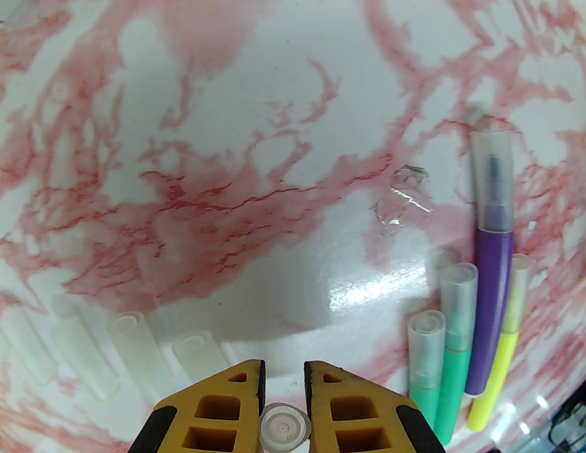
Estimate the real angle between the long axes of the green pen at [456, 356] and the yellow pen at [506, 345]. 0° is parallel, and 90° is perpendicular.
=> 3°
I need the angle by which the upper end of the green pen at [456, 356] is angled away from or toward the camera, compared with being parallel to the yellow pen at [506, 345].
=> 0°
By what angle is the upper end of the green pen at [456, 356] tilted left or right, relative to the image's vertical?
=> 6° right
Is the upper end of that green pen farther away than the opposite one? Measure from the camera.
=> no
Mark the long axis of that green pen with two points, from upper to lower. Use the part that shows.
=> [460, 263] and [440, 445]
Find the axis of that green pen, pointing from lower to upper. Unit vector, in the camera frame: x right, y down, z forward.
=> (-0.24, -0.93, -0.27)
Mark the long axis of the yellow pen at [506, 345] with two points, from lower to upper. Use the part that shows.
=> [475, 430] and [523, 254]
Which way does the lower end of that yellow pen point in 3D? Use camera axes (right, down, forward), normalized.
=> (0.21, 0.93, 0.30)
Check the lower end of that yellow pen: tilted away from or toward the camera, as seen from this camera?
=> away
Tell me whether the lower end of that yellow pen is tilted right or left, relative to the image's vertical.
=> left
